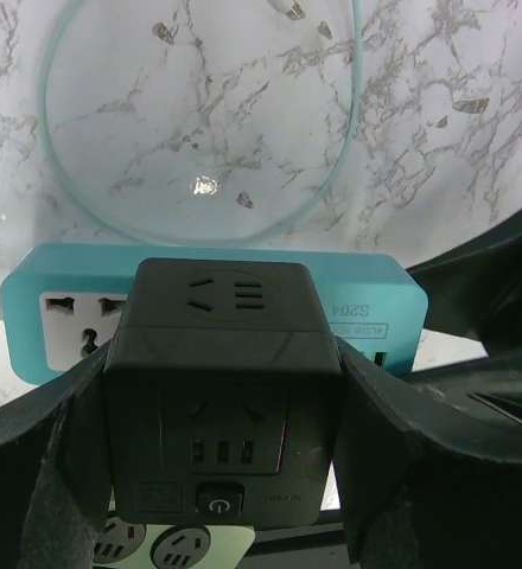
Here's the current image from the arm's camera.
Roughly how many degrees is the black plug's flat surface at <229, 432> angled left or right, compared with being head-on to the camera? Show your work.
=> Normal (right, down, forward): x=0.11, y=0.38, z=-0.92
Result: Right by 3°
